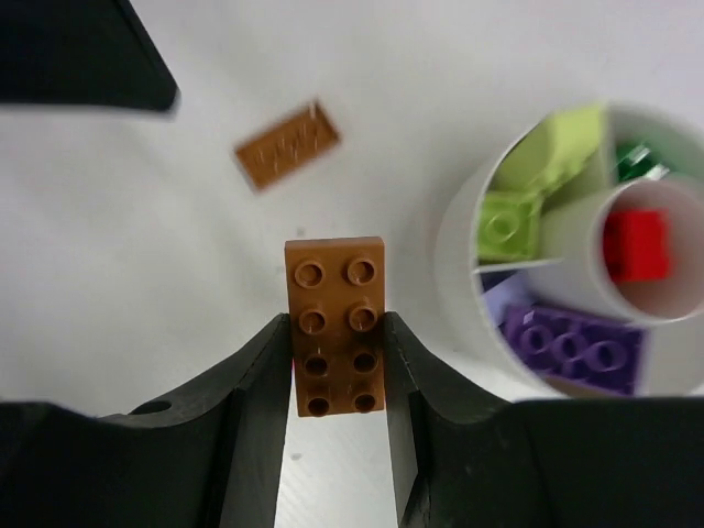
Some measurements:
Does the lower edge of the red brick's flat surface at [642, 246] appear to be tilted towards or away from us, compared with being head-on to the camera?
towards
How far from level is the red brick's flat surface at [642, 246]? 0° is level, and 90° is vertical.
3 degrees
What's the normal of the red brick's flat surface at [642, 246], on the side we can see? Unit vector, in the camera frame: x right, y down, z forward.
[0.06, -0.12, -0.99]
